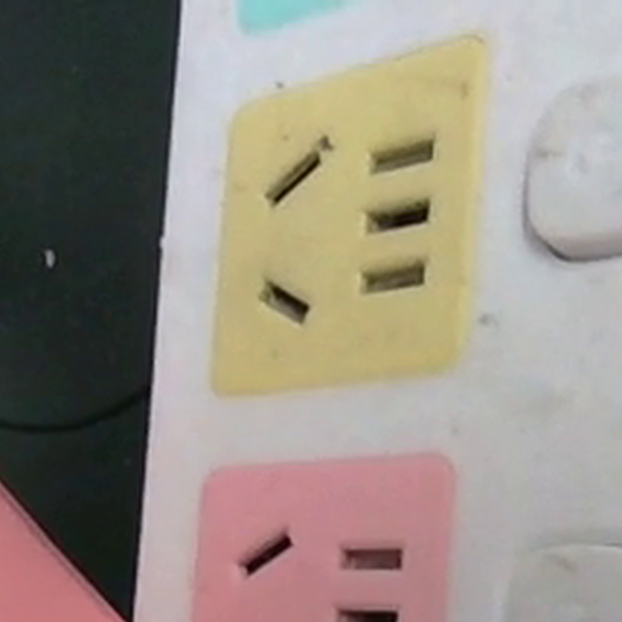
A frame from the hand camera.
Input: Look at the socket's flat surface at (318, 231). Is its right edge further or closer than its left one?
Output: Closer.
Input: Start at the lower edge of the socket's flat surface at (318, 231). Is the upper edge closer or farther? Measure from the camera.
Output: Farther.
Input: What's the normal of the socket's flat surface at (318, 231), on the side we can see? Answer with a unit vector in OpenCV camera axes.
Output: (-0.52, -0.31, -0.80)
